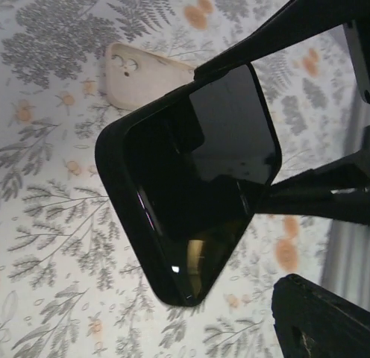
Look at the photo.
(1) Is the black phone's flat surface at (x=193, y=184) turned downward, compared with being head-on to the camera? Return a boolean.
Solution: false
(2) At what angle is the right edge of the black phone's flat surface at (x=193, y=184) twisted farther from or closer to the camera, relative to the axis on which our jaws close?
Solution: farther by 43°
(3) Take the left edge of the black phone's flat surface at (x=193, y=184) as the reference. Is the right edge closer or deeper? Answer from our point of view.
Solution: deeper
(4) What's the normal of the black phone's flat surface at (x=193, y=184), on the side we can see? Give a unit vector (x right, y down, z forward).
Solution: x=0.81, y=-0.22, z=-0.55
